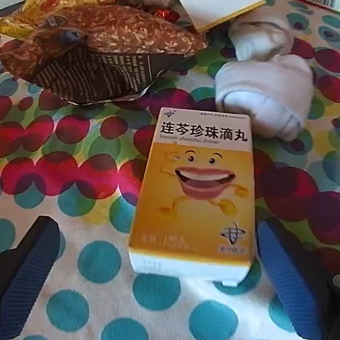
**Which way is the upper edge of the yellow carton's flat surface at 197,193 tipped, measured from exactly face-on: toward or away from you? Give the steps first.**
Normal (right, down, forward): (0.00, -0.55, -0.83)
Result: Away from me

